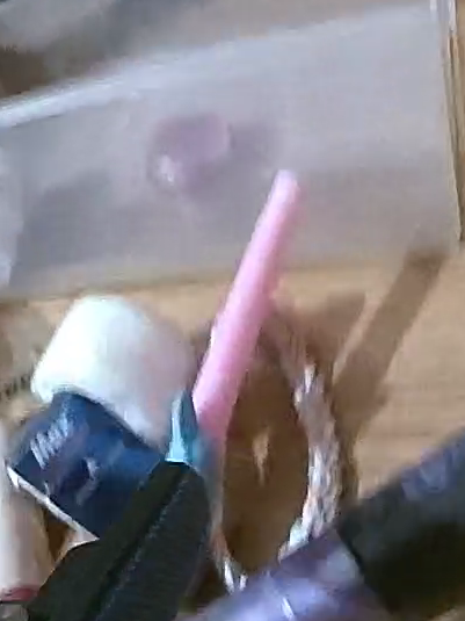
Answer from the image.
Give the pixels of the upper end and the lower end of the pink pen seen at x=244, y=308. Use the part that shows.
x=295, y=174 and x=198, y=442
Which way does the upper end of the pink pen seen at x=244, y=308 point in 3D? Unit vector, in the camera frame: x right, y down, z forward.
x=0.33, y=-0.88, z=0.34
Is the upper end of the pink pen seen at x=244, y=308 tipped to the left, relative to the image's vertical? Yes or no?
no
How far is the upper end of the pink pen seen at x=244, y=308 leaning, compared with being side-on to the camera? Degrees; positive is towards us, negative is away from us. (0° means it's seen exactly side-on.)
-22
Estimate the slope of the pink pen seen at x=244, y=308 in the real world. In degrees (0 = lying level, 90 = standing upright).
11°
